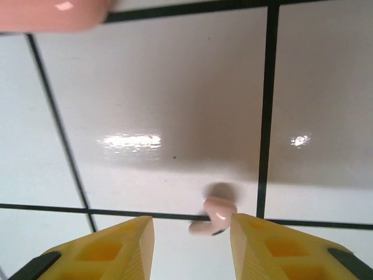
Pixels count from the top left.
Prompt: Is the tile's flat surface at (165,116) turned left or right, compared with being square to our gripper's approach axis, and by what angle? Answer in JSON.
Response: {"direction": "left", "degrees": 9}

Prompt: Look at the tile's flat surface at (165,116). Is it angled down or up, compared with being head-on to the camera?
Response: down

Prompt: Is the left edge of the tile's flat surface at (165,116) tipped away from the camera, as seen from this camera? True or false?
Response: true

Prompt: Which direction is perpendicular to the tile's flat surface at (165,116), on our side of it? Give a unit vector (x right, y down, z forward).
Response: x=-0.17, y=0.42, z=-0.89

